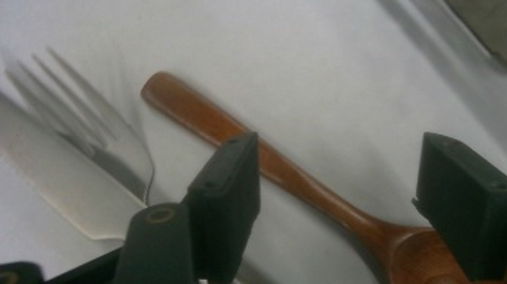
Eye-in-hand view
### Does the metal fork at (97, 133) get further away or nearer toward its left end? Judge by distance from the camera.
Further away.

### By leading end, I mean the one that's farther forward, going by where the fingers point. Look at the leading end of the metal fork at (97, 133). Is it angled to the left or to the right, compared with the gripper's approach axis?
To the left.

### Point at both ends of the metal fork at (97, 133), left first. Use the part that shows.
(17, 62) and (161, 190)

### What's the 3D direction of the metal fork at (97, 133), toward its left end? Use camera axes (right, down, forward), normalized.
(-0.74, -0.60, 0.29)

